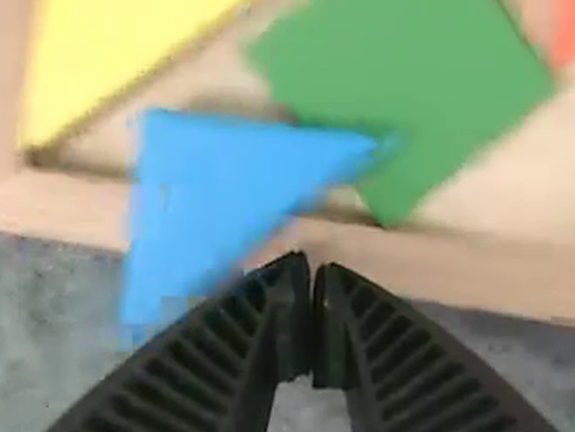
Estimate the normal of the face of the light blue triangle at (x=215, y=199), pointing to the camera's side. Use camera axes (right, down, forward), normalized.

(-0.04, 0.20, -0.98)

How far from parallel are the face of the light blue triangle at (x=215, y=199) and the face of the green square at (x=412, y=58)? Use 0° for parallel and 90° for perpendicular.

1 degree

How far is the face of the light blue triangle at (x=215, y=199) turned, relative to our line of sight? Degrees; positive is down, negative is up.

10

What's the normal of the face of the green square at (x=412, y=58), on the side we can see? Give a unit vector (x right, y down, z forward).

(-0.02, 0.21, -0.98)

